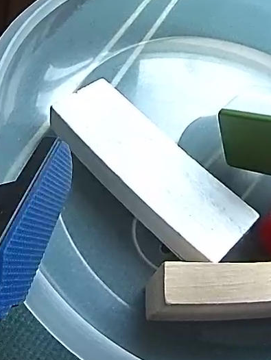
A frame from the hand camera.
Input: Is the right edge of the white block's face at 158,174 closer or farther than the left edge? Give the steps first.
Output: Normal (right, down, forward): x=0.18, y=-0.50, z=-0.85
Result: Farther.
